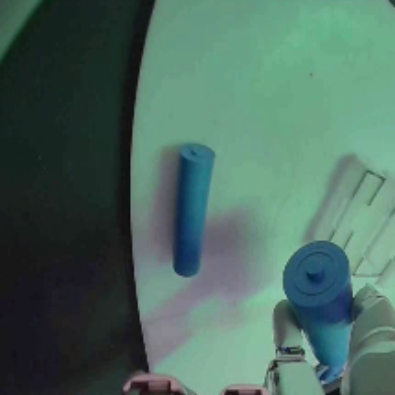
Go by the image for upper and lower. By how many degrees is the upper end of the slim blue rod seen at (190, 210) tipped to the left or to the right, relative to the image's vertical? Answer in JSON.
{"direction": "right", "degrees": 6}
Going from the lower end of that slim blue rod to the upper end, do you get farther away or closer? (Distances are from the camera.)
Closer.
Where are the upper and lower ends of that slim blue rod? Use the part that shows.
(199, 144) and (186, 276)
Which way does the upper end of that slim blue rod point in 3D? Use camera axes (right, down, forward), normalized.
[0.11, -0.86, -0.50]
